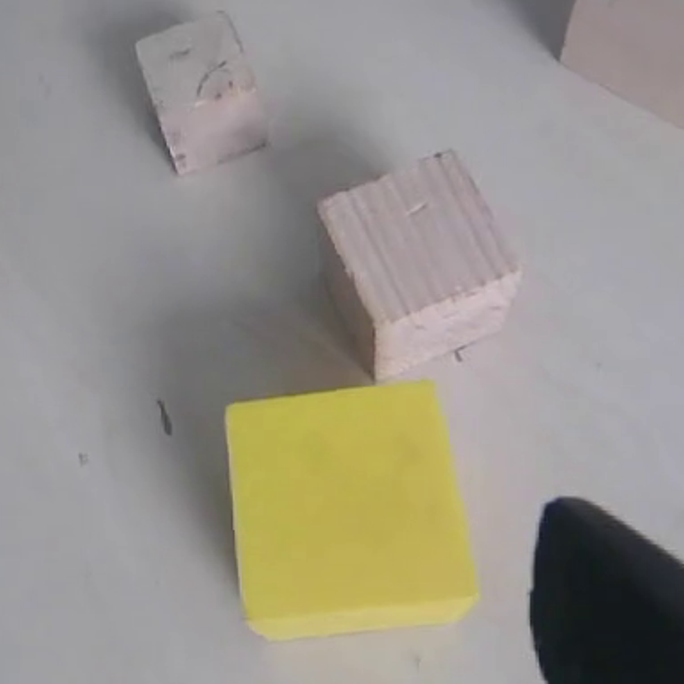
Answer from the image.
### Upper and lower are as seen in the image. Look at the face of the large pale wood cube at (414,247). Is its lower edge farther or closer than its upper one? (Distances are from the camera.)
closer

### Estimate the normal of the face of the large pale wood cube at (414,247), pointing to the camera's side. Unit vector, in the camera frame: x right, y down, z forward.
x=-0.05, y=-0.39, z=-0.92

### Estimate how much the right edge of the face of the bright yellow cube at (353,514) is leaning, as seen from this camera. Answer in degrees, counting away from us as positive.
-1

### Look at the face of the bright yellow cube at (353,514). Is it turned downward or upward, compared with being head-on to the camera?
upward

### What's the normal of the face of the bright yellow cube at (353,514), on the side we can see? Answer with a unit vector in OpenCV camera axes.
x=-0.03, y=-0.39, z=-0.92

